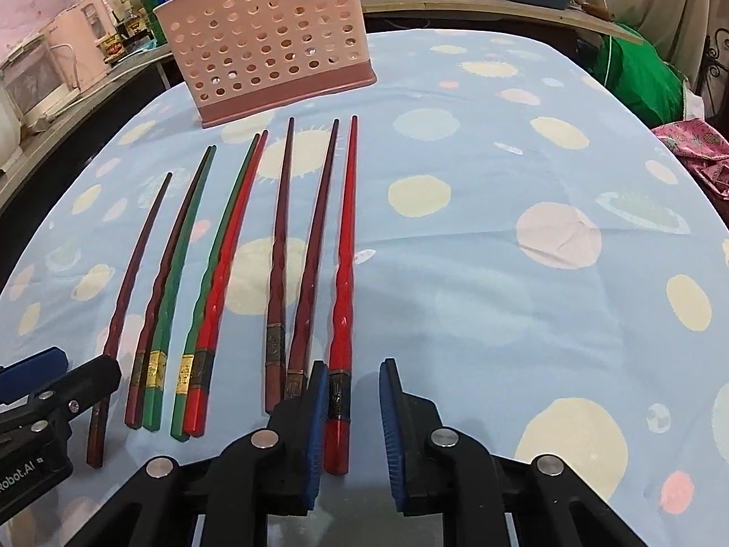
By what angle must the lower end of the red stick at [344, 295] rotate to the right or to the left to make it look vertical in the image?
turn it 3° to the right
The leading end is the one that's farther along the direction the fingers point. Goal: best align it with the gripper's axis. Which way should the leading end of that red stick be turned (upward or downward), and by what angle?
turn it 39° downward
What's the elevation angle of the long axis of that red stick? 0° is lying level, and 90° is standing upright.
0°
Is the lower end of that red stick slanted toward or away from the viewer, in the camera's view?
toward the viewer
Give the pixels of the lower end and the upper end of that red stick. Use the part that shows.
[336, 475] and [354, 116]
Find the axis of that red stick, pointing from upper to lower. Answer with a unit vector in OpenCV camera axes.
[-0.01, 0.79, -0.62]
